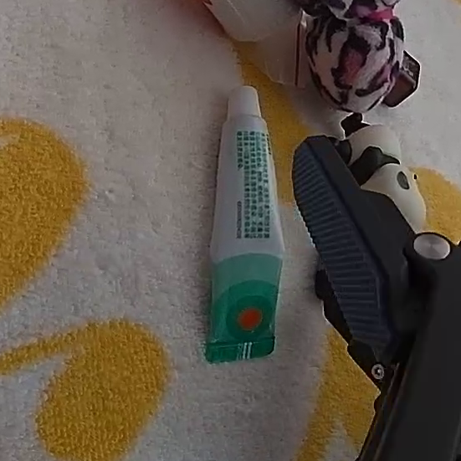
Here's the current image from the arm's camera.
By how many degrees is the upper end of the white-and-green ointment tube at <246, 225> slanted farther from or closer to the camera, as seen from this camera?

Farther by 11°

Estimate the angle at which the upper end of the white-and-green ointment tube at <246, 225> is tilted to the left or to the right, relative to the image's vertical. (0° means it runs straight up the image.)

Left by 1°

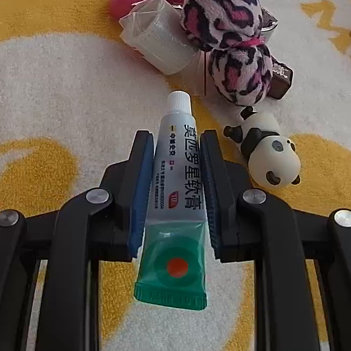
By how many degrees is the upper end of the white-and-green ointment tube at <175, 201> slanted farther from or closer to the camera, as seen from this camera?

Farther by 30°

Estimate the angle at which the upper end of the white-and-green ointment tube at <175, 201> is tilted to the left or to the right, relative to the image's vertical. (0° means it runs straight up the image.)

Right by 2°

